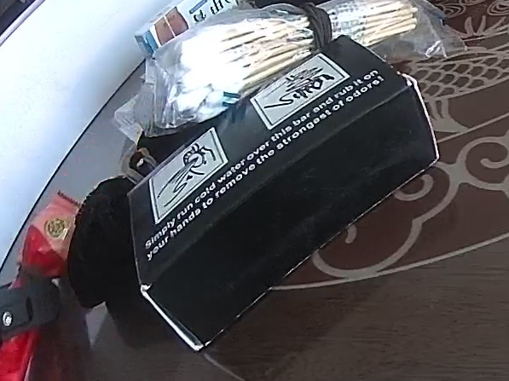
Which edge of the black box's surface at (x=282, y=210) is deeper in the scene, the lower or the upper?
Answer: Lower.
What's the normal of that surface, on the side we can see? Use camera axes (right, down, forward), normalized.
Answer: x=0.18, y=0.42, z=-0.89
